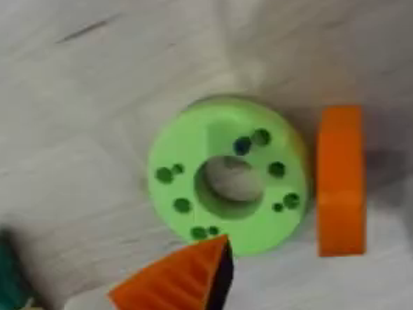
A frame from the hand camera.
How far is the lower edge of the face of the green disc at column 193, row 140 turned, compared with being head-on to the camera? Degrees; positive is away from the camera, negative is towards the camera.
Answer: 20
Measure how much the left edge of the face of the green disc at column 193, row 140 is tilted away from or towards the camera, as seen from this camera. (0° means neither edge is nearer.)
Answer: 18° away
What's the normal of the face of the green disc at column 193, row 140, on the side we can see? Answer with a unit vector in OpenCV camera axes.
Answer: x=-0.27, y=0.35, z=-0.90
